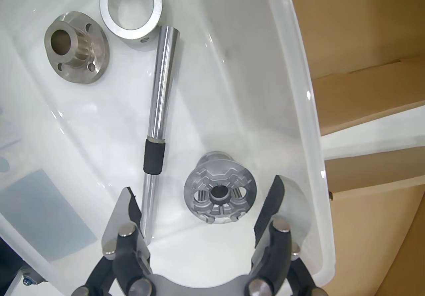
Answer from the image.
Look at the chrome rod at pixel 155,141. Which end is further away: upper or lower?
Lower.
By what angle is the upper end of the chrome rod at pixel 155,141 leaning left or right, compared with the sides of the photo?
6 degrees right.
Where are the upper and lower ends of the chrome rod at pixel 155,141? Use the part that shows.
169,26 and 145,242
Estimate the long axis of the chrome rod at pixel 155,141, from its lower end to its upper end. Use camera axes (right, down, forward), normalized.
(0.23, -0.94, -0.24)
